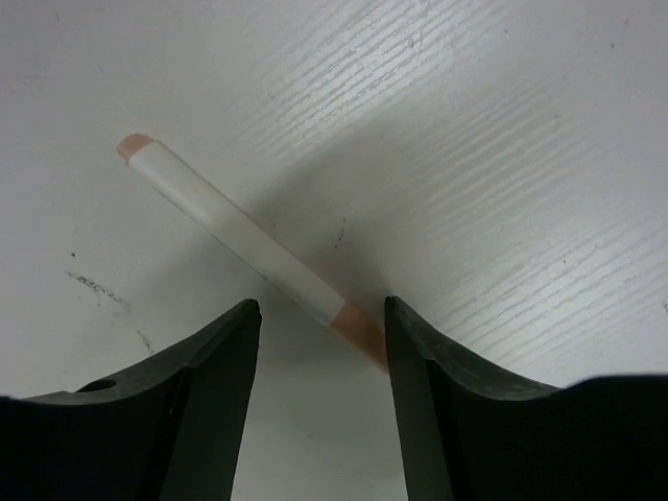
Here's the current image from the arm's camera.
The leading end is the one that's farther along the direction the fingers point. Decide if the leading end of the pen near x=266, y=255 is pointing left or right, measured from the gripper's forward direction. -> left
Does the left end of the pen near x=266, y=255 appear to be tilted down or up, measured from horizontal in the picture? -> up
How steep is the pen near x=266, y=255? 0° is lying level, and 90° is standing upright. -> 1 deg
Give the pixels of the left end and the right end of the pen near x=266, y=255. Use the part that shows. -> x=124, y=138 and x=396, y=360
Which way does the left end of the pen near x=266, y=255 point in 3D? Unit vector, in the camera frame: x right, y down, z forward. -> x=-0.76, y=-0.64, z=-0.13
